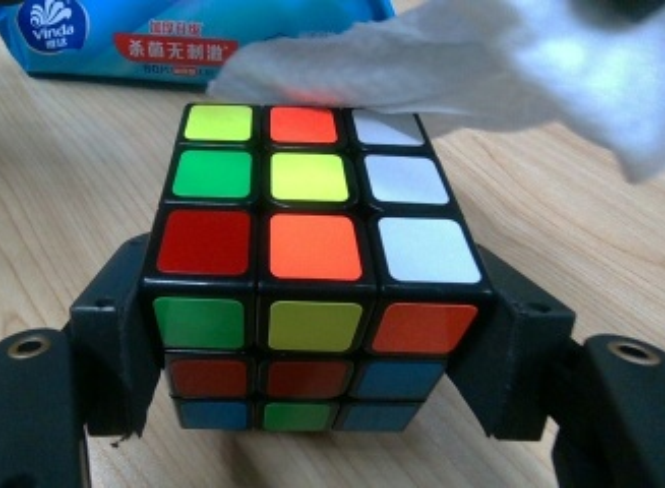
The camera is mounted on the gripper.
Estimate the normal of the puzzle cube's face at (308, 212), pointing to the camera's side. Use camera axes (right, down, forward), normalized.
x=0.16, y=-0.64, z=-0.75

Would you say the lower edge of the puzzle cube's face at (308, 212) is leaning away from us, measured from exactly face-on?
no

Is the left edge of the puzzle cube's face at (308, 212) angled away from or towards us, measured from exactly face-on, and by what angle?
towards by 9°

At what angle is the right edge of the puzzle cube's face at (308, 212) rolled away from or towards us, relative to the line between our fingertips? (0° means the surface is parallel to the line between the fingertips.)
away by 1°

